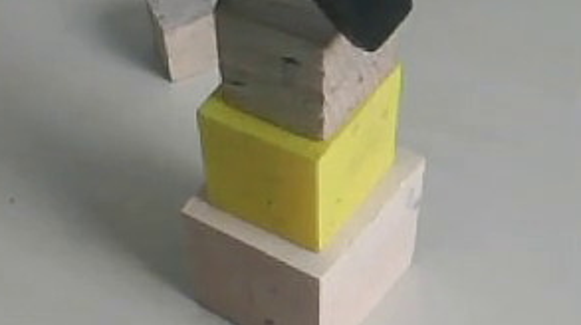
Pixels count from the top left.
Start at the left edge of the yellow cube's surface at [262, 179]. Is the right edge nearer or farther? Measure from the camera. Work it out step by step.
Normal (right, down, forward): x=-0.52, y=0.65, z=-0.56
Result: Nearer
